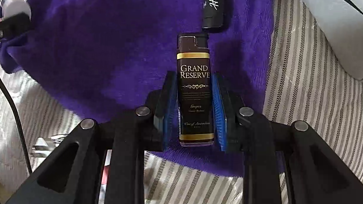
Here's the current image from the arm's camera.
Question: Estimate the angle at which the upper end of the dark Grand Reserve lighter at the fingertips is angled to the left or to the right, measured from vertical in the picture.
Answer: Left by 4 degrees

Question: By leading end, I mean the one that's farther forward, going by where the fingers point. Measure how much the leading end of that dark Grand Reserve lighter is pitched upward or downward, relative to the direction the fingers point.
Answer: Up by 50 degrees

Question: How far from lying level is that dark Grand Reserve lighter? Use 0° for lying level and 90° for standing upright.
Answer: 1 degree

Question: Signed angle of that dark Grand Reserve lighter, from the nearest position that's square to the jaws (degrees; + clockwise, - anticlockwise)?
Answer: -5

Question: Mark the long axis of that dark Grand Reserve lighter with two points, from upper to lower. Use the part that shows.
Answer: column 191, row 32 and column 198, row 146

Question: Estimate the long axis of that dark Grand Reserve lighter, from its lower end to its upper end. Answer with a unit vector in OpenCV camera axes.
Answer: [-0.05, -1.00, 0.05]

